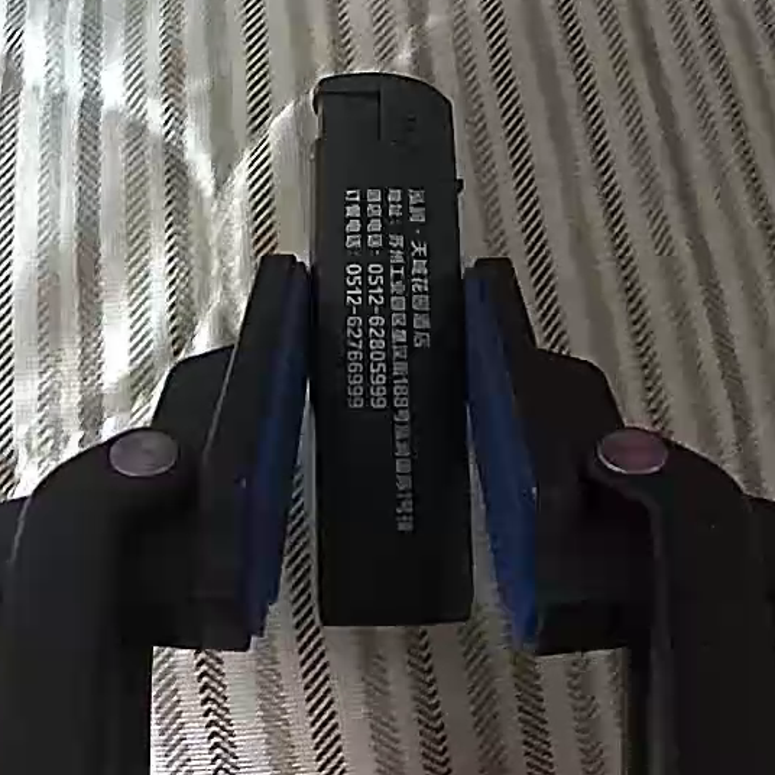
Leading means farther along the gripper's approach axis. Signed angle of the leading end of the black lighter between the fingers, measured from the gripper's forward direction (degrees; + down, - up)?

-46

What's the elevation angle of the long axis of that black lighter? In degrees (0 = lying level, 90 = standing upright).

1°

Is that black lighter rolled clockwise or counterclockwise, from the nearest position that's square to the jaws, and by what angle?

clockwise by 1°

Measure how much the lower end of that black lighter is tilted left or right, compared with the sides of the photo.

0°

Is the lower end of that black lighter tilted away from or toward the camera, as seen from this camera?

toward

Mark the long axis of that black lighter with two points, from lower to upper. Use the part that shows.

(391, 627) and (393, 72)

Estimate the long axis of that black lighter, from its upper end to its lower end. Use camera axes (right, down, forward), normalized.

x=-0.01, y=0.99, z=-0.12

